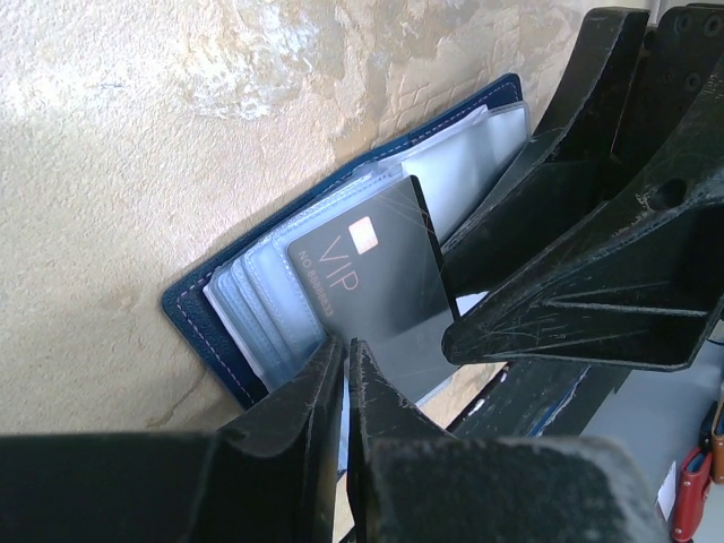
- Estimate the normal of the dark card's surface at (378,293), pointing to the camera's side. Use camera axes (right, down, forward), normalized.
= x=0.49, y=0.20, z=-0.85
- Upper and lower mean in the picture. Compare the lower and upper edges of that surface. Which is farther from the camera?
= The lower edge
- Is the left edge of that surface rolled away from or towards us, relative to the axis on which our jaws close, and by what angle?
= 30 degrees towards us
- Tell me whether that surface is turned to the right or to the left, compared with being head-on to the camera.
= To the right
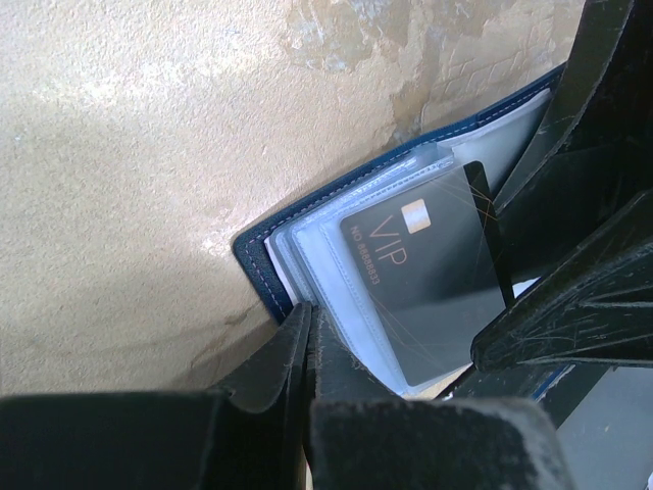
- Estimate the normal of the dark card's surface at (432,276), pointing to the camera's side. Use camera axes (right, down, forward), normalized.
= x=0.14, y=0.36, z=-0.92
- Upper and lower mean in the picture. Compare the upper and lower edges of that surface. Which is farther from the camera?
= The lower edge
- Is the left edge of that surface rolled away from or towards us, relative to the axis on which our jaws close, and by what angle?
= 8 degrees towards us
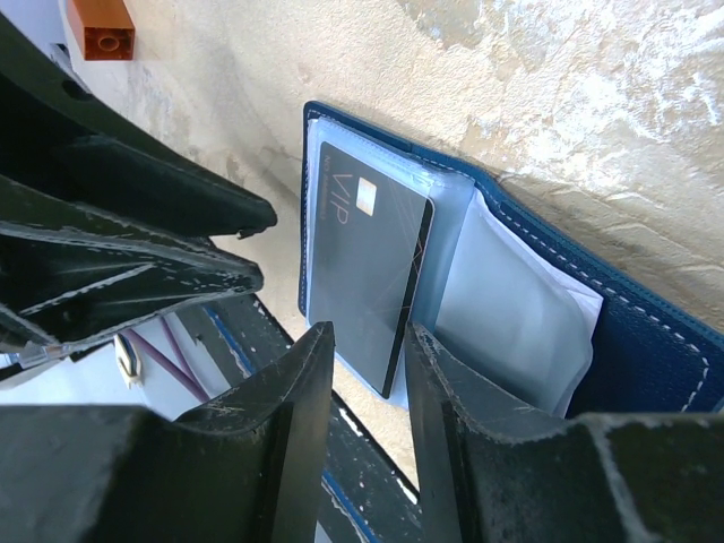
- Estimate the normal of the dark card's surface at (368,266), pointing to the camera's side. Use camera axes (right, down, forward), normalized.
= x=-0.77, y=0.27, z=-0.57
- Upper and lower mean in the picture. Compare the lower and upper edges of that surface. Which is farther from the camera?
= The lower edge
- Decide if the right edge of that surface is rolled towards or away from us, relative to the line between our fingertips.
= Towards us
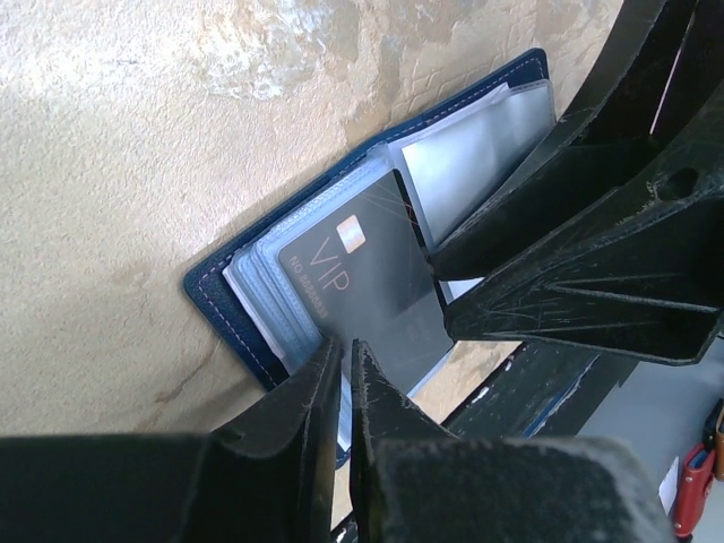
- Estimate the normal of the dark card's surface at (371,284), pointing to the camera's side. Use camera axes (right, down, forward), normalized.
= x=0.61, y=0.14, z=-0.78
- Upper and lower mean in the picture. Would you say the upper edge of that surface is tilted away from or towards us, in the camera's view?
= Towards us
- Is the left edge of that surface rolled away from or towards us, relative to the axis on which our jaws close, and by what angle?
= 37 degrees towards us
